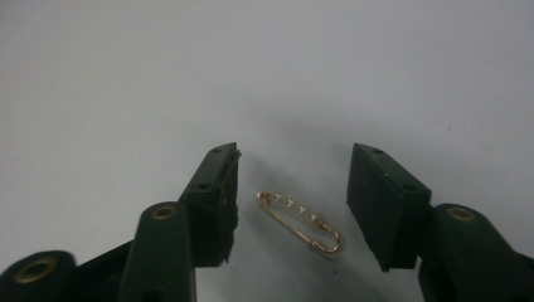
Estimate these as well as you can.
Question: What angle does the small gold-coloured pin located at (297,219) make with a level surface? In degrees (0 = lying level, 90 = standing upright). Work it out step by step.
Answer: Ends: right (338,249); left (259,191)
Axis, left to right (right, down, forward): (0.77, 0.51, -0.38)
Up: (-0.11, -0.47, -0.87)
Result: 0°

